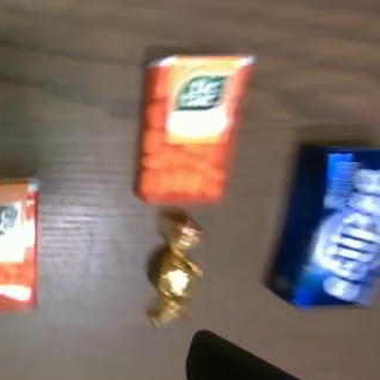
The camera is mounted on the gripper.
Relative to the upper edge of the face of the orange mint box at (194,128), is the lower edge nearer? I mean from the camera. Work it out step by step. Normal (right, down, forward): x=0.45, y=0.26, z=-0.86
Result: No.
